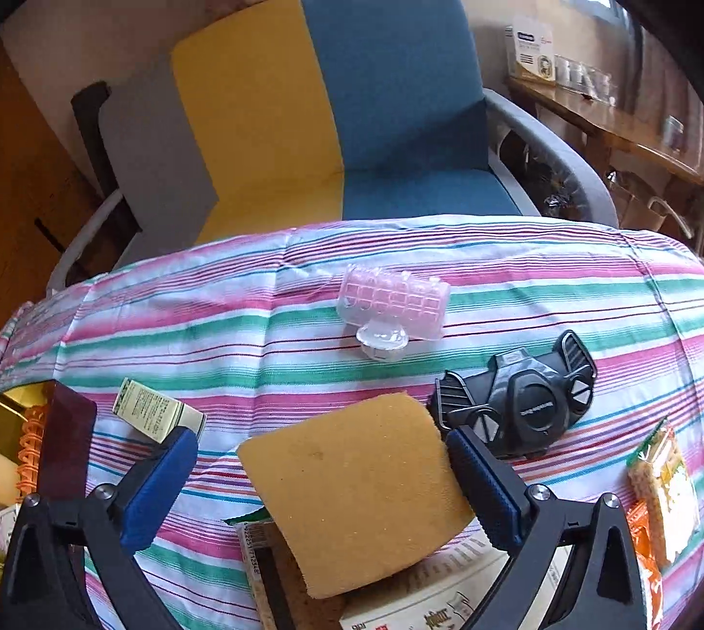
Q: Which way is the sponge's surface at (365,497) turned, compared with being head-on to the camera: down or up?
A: Up.
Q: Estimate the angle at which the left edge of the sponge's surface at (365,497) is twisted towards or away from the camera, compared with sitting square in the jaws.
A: Away from the camera by 5°.
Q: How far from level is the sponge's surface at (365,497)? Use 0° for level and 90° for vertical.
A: 14°.
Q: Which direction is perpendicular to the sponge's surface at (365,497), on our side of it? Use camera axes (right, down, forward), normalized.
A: [0.00, -0.71, -0.70]
